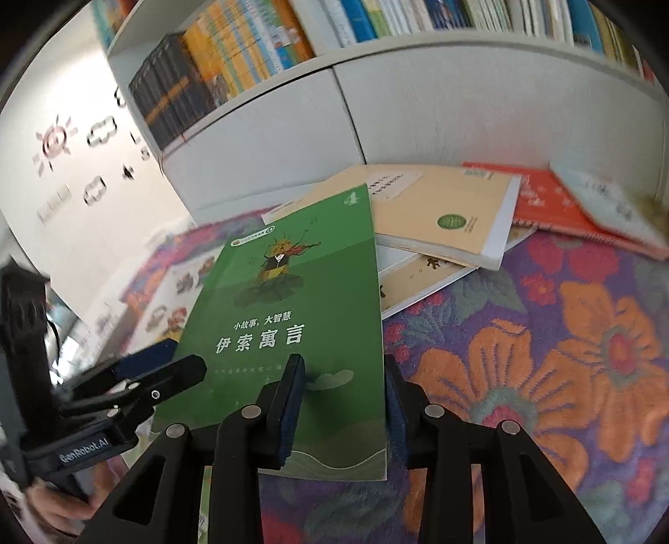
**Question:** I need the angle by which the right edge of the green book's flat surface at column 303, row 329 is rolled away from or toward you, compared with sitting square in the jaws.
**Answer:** 21 degrees toward

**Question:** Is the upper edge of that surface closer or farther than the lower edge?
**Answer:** farther

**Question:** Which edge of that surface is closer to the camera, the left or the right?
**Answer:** right

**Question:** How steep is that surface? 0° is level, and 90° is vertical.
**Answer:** 5 degrees

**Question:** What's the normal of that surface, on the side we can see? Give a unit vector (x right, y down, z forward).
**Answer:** x=-0.37, y=-0.66, z=-0.66

